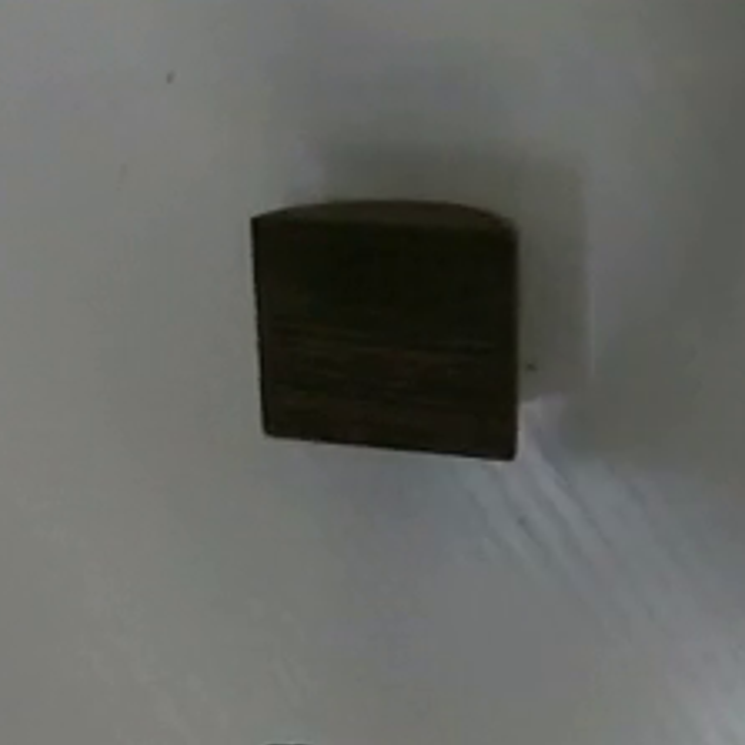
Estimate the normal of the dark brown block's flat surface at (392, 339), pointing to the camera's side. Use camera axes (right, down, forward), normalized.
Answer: (-0.35, 0.28, -0.90)
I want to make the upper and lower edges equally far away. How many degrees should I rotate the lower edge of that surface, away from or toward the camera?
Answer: Turn it 16° toward the camera.
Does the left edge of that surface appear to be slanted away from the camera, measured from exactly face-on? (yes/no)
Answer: Yes.
